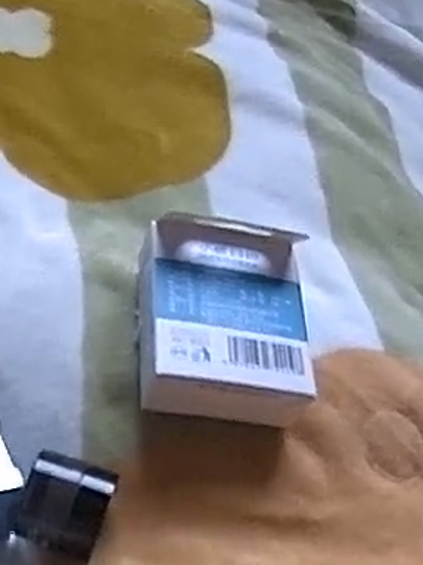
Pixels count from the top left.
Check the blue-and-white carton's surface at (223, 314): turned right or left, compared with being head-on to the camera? Right.
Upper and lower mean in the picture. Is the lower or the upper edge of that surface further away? Upper.
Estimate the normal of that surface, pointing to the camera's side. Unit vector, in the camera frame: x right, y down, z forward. (0.30, -0.65, -0.70)
